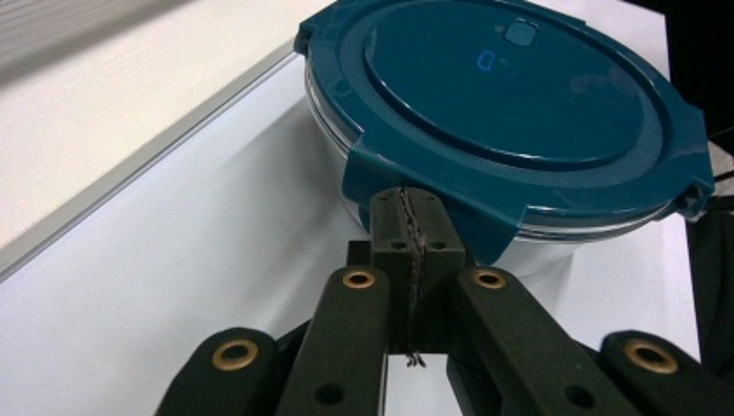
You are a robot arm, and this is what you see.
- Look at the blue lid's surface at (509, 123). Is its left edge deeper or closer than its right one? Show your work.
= Normal (right, down, forward): (0.11, -0.57, -0.81)
Result: Closer
